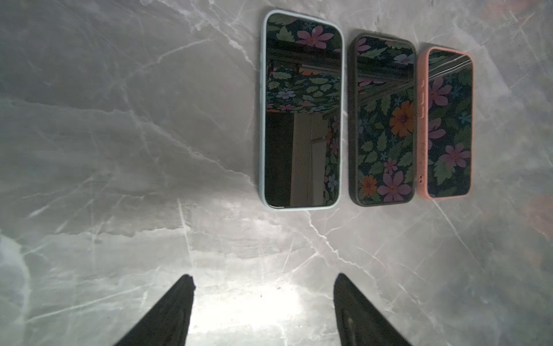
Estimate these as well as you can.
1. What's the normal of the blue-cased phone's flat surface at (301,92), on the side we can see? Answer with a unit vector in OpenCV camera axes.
[0.26, 0.08, -0.96]
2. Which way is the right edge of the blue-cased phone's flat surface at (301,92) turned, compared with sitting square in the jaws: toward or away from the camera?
away
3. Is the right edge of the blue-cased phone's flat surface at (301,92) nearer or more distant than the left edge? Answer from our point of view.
more distant
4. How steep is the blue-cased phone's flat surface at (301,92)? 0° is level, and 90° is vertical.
6°
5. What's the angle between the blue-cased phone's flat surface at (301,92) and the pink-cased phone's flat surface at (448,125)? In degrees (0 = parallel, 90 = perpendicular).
4°
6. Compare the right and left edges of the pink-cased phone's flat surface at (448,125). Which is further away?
right
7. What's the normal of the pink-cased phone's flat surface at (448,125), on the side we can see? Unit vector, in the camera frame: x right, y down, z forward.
[0.32, 0.03, -0.95]
